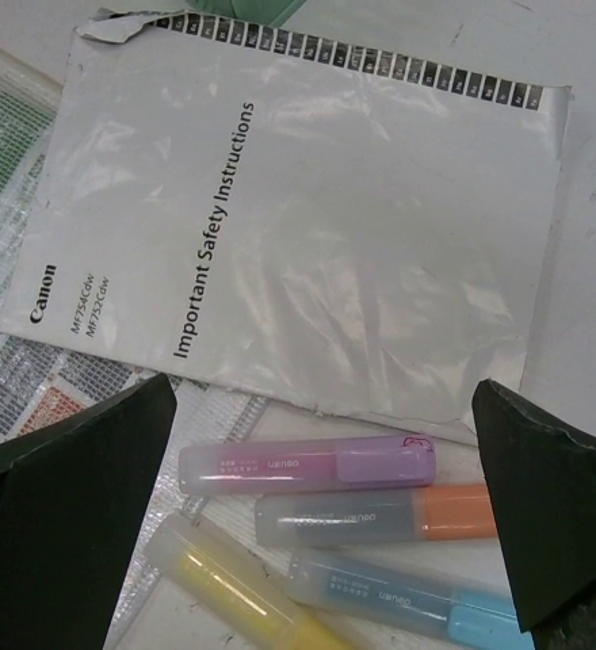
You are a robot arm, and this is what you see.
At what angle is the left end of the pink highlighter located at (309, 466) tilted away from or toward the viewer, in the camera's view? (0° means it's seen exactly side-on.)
Away from the viewer by 13°
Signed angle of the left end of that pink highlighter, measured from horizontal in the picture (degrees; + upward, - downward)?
-2
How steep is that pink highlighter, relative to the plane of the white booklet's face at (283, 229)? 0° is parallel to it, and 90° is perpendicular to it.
6°
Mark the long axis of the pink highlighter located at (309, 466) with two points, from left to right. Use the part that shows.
(179, 471) and (435, 460)
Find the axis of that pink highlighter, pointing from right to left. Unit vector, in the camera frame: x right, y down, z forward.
x=-0.97, y=0.08, z=0.21
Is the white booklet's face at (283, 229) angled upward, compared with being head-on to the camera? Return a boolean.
True
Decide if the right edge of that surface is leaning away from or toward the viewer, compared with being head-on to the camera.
Toward the viewer
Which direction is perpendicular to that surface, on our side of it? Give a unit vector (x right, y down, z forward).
x=-0.12, y=-0.11, z=-0.99
